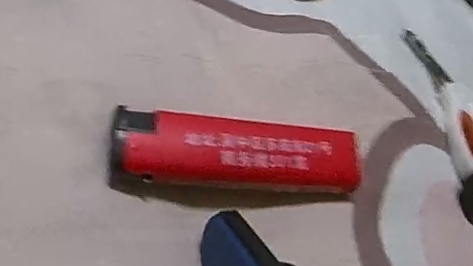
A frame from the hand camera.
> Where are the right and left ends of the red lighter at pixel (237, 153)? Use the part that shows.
(362, 164) and (110, 139)
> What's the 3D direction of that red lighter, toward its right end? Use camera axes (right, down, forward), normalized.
x=0.92, y=0.11, z=0.37
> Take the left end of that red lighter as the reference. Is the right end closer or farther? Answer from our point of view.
Farther
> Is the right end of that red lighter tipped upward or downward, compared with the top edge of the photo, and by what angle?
Down by 6°
